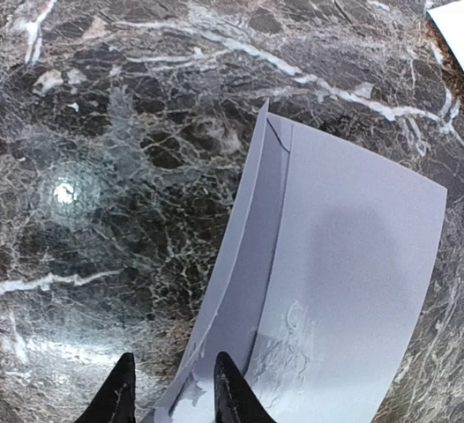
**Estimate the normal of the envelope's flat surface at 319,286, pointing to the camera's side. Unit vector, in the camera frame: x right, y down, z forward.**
[0.13, -0.05, -0.99]

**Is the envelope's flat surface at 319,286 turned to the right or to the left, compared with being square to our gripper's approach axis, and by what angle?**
3° left.

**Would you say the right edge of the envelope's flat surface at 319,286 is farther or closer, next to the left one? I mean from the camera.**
Farther.

